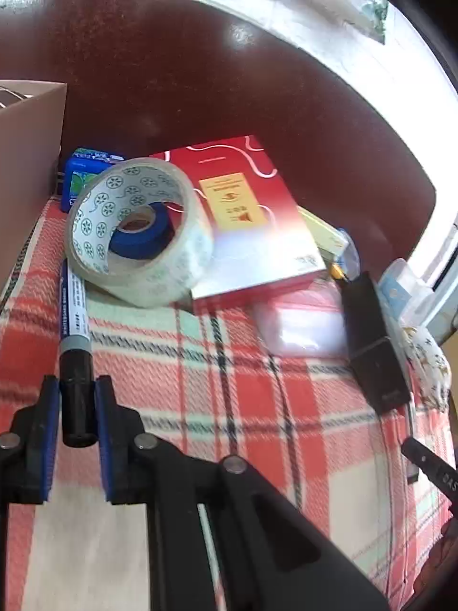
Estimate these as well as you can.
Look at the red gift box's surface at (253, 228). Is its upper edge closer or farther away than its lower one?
Farther away
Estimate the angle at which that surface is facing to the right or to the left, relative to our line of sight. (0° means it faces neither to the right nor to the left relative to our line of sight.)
4° to the right
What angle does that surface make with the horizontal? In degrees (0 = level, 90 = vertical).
40°
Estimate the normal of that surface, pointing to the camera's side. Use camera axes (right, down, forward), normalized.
(0.01, -0.35, -0.94)
